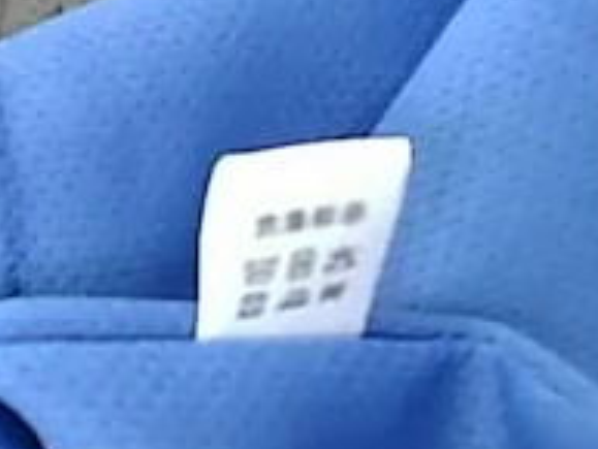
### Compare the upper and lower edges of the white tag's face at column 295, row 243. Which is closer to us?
Upper.

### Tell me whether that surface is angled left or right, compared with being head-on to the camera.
Right.

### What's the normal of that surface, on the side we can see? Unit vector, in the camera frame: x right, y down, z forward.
x=0.36, y=0.66, z=-0.66

